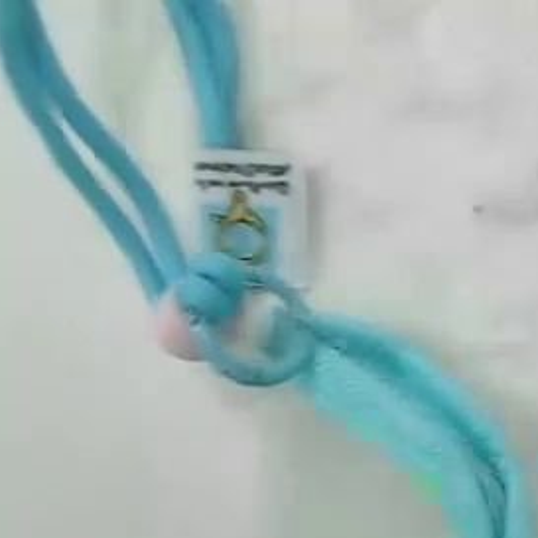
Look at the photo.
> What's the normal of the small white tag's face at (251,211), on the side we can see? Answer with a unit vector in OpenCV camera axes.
x=-0.55, y=0.13, z=-0.83
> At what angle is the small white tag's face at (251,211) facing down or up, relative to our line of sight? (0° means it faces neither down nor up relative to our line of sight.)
down by 5 deg
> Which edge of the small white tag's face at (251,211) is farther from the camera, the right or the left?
left
